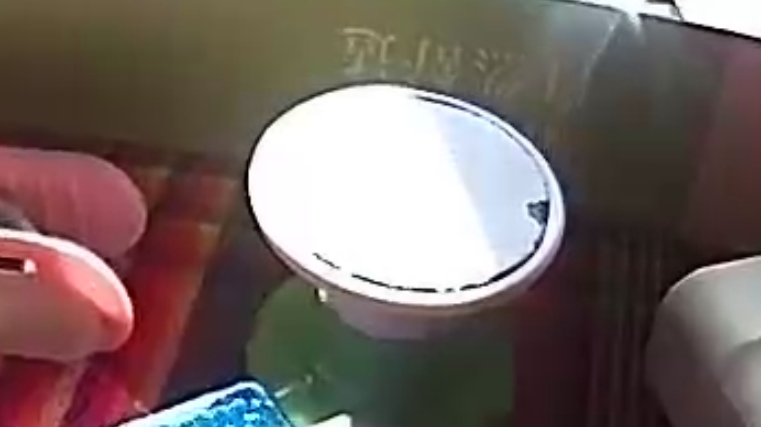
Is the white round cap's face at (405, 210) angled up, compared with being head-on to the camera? yes
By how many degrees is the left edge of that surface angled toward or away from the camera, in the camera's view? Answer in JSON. {"direction": "toward", "degrees": 8}
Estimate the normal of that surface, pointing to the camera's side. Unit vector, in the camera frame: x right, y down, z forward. [0.09, -0.73, -0.68]
